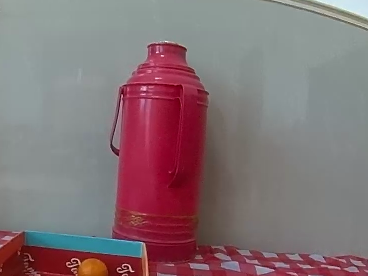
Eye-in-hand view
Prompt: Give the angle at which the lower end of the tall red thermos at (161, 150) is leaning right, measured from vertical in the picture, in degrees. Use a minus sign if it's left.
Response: -5

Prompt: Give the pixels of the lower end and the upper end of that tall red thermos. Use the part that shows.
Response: (149, 260) and (168, 42)

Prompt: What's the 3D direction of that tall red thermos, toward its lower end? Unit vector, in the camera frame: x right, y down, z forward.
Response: [-0.11, 0.99, -0.03]

